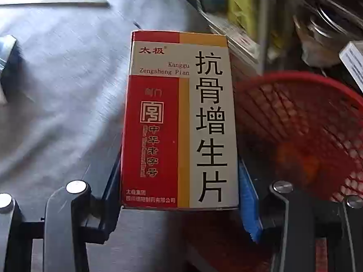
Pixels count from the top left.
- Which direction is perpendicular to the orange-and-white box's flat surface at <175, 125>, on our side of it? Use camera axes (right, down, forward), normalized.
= x=0.10, y=-0.24, z=-0.97
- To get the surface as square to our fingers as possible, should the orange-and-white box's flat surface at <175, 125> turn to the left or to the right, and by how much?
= Turn it 5° to the left
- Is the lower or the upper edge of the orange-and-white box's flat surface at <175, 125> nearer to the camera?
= The lower edge
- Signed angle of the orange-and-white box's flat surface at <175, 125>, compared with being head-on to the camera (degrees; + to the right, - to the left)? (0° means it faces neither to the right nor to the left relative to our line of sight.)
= 5
